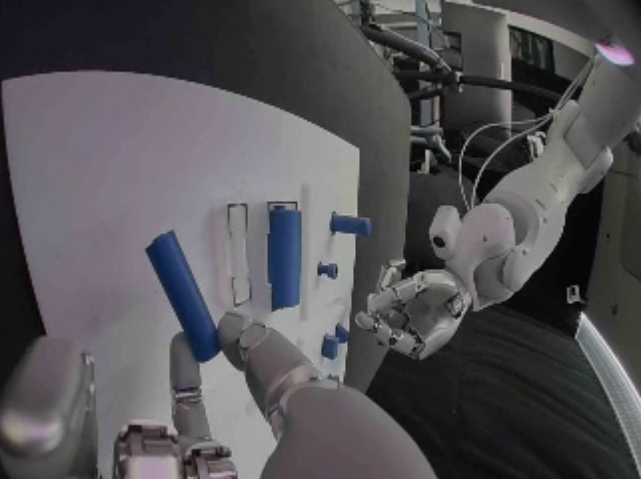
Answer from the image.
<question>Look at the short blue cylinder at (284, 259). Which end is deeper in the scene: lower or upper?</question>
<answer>Lower</answer>
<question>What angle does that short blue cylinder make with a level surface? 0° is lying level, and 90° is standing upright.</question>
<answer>1°</answer>
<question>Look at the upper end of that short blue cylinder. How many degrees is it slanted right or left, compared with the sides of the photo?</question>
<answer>1° right</answer>
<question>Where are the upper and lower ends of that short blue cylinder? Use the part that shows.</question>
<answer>(285, 208) and (283, 308)</answer>
